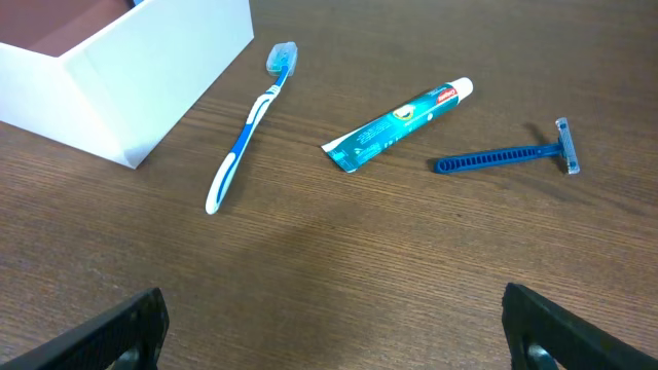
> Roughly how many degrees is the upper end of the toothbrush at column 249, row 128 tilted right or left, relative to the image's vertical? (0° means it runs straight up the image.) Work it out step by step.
Ends: upper column 294, row 43; lower column 205, row 212
Result: 28 degrees right
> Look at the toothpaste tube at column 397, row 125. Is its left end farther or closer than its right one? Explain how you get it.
Ends: left column 330, row 163; right column 471, row 82
Axis, right to left (right, down, forward): x=-0.83, y=0.50, z=-0.25
Result: closer
